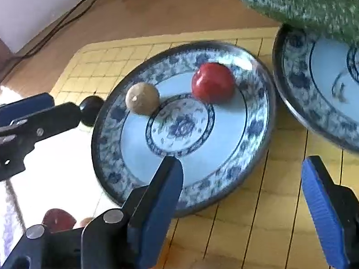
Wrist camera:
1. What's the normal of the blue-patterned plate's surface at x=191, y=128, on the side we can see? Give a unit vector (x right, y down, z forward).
(-0.44, -0.47, -0.76)
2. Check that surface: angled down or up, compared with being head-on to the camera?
up
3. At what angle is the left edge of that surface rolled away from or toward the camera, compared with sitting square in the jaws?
away by 16°
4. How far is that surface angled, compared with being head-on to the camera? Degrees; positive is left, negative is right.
28
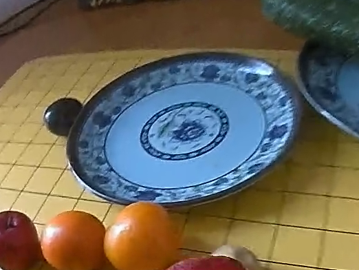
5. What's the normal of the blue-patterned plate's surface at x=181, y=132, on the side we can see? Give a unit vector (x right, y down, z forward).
(-0.21, -0.75, -0.63)
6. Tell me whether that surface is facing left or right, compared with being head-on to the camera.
left
